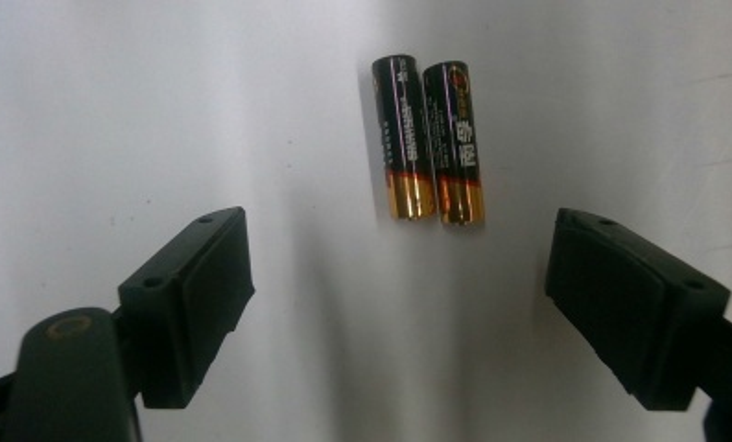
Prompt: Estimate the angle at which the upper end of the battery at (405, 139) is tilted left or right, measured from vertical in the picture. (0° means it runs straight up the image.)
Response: 6° left.

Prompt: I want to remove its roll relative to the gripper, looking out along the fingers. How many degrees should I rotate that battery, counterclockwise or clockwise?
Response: Turn it 7° clockwise.

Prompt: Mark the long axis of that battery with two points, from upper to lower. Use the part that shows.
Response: (395, 55) and (414, 218)

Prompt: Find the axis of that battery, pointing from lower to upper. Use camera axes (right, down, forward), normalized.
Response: x=-0.12, y=-0.99, z=-0.09

